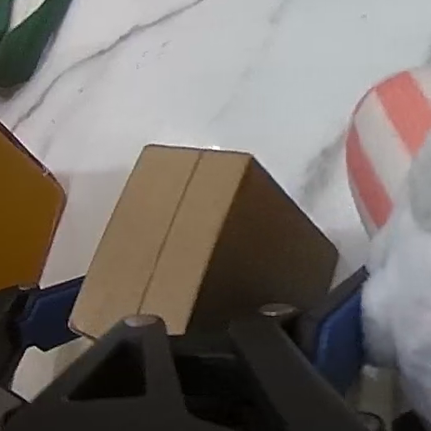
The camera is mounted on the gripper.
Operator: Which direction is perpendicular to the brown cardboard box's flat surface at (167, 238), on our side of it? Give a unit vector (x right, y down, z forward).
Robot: (-0.54, -0.46, -0.70)
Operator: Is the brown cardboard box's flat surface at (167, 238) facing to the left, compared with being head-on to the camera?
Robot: yep
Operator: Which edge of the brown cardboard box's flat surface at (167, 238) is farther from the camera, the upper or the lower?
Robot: upper
